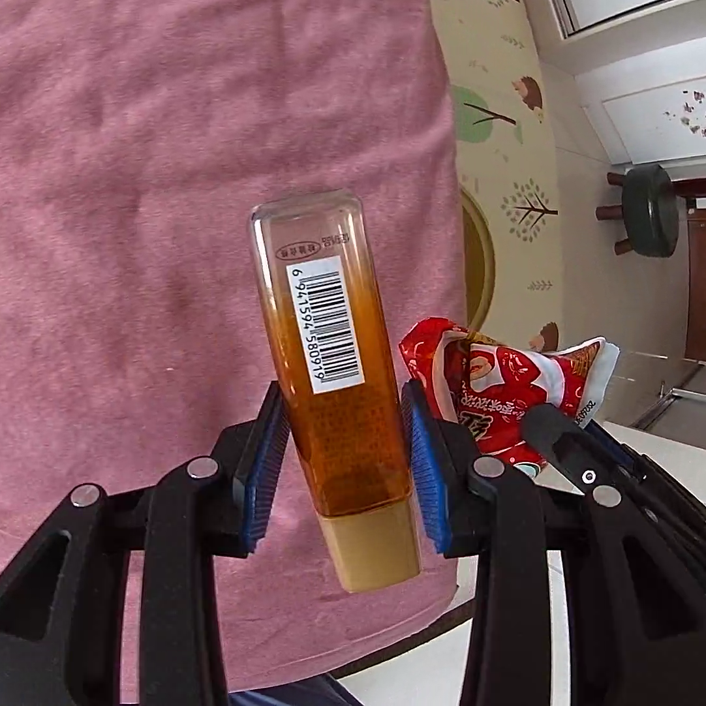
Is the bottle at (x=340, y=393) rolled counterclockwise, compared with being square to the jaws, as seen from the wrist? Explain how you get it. Ends: upper (x=305, y=195); lower (x=378, y=588)
Axis, lower to upper (right, down, forward): x=-0.16, y=-0.95, z=-0.25
Fingers: x=-0.03, y=-0.40, z=0.91
Result: yes
